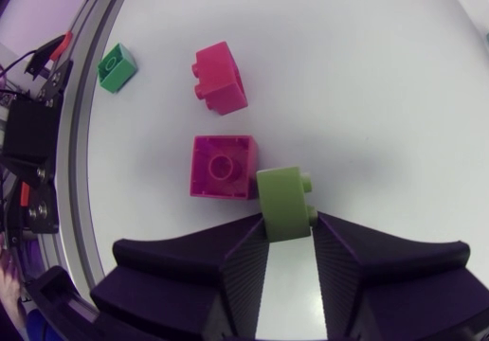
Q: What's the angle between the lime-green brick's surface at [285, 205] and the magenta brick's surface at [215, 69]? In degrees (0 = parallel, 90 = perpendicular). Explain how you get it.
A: Normal (right, down, forward): x=-0.20, y=0.04, z=-0.98
Other normal: x=-0.24, y=-0.09, z=-0.97
Result: 8 deg
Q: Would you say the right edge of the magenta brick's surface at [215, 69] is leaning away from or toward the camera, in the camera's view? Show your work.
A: Normal (right, down, forward): x=-0.24, y=-0.09, z=-0.97
Result: toward the camera
